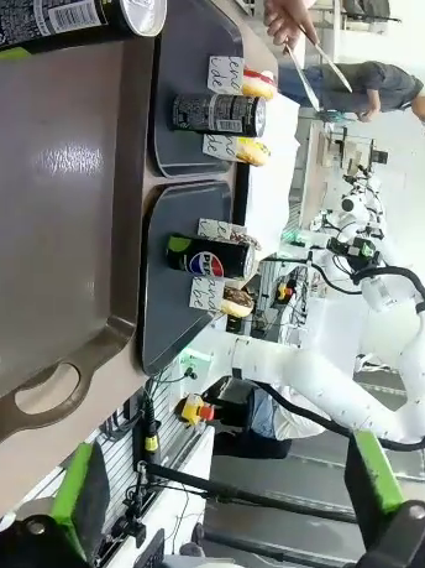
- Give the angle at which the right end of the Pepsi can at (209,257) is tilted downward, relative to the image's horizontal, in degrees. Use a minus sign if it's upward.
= 10
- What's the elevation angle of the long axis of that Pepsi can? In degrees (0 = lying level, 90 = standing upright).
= 81°
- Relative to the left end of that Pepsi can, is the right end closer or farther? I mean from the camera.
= closer
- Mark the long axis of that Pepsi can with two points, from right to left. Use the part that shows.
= (253,265) and (166,250)
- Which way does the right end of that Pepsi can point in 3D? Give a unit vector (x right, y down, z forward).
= (0.89, 0.18, -0.42)
